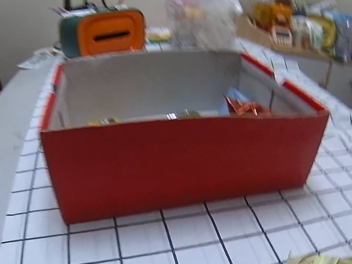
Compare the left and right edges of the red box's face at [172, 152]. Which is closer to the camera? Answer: left
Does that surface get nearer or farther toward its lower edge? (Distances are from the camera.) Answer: farther
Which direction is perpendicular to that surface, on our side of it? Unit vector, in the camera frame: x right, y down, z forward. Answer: x=0.25, y=0.56, z=-0.79
